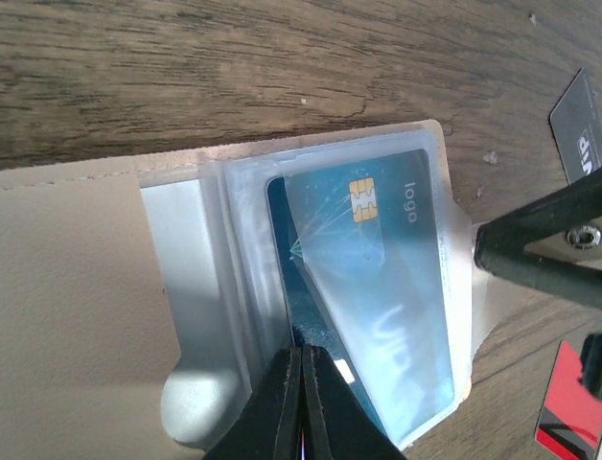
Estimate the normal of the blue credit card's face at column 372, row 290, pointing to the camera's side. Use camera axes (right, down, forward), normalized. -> x=0.54, y=0.04, z=-0.84
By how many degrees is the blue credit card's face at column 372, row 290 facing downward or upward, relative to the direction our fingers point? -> 21 degrees up.
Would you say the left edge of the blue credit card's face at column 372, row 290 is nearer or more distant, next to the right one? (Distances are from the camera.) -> Nearer.
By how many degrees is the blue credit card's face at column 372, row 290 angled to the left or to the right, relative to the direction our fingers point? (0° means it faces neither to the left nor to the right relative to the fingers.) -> 35 degrees right.
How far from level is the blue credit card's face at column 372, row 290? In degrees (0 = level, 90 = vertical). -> 2 degrees.
